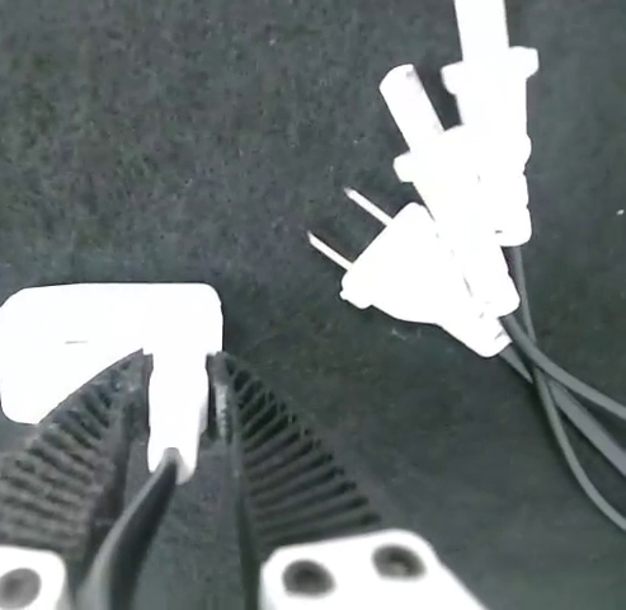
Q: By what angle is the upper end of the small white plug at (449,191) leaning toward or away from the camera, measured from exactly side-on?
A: Toward by 20°.
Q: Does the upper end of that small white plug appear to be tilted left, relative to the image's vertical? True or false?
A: True.
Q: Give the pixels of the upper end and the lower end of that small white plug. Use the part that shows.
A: (394,68) and (506,314)
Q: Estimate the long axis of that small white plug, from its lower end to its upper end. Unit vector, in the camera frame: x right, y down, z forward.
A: (-0.45, -0.80, -0.40)
